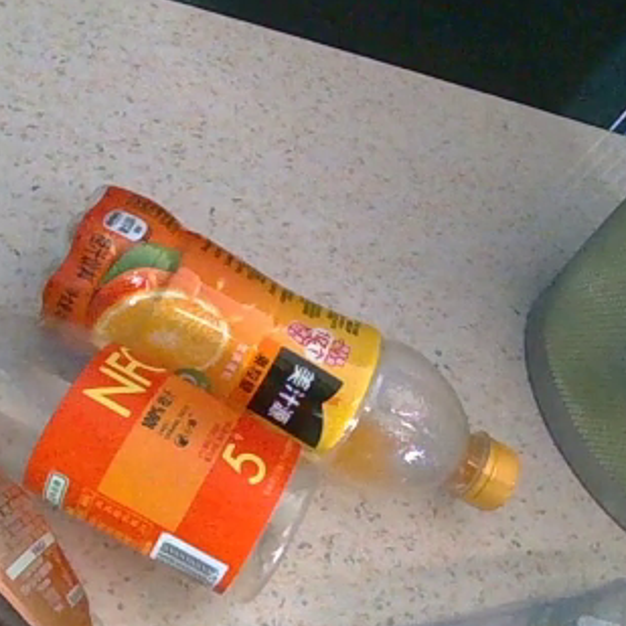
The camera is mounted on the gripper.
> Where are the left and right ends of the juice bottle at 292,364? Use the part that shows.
67,238 and 513,487
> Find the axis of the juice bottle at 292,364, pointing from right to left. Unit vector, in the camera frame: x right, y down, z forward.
x=-0.85, y=-0.49, z=-0.20
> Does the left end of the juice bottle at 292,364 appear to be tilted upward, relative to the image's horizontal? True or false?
true
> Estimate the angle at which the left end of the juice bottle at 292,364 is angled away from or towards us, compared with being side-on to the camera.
13° towards
